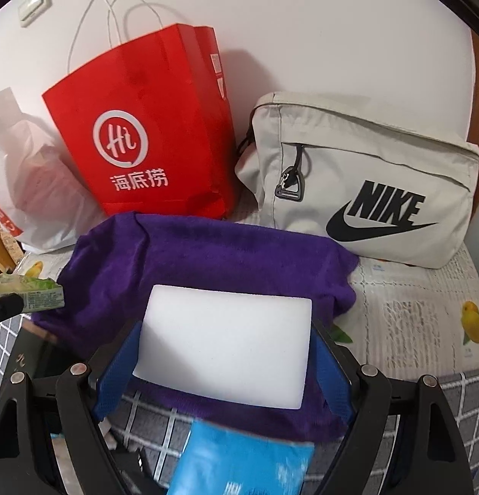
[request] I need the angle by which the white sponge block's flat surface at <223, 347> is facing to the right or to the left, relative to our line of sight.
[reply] Left by 10 deg.
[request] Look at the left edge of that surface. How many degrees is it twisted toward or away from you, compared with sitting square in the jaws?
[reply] Away by 10 deg.
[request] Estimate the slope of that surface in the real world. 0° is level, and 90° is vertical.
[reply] 13 deg.
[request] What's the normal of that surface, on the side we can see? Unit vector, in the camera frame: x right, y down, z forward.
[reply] (-0.11, -0.46, -0.88)
